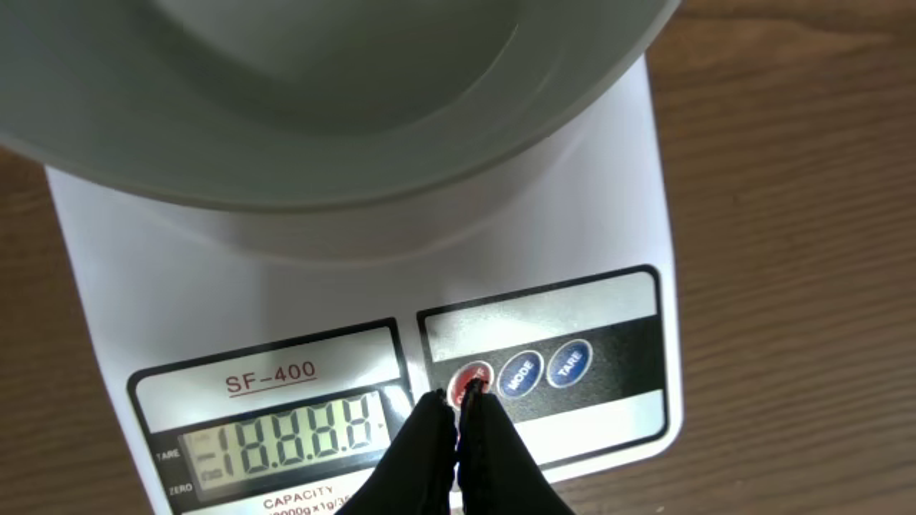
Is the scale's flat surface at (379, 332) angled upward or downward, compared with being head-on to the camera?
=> Down.
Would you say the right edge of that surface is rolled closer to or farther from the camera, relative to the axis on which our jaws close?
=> Farther.
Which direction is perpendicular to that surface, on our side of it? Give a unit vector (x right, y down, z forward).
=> [0.14, 0.16, -0.98]
